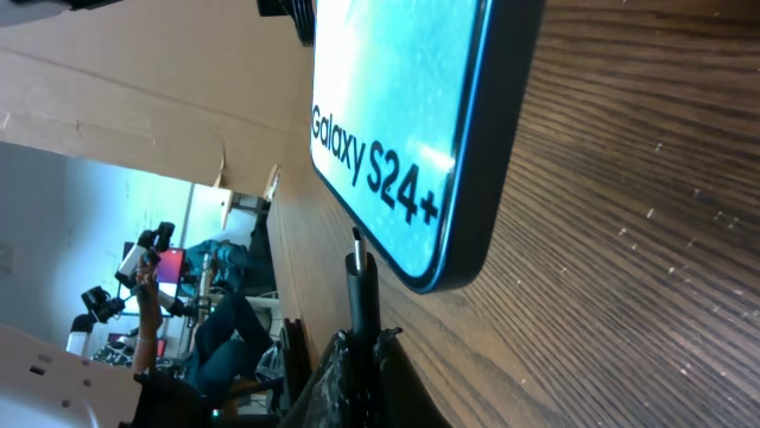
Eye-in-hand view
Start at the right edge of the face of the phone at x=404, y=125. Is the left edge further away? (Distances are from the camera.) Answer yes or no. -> Yes.
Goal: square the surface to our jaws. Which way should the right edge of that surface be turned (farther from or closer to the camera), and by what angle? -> Turn it farther from the camera by 66 deg.
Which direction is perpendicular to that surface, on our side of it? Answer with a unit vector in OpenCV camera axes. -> [-0.92, 0.01, -0.40]
